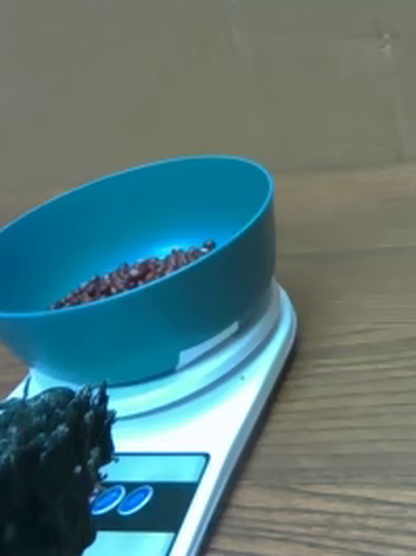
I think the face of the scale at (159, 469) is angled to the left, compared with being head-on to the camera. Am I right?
yep
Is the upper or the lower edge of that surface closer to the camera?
lower
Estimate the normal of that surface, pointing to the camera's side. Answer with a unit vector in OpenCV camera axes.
[-0.30, -0.78, -0.55]
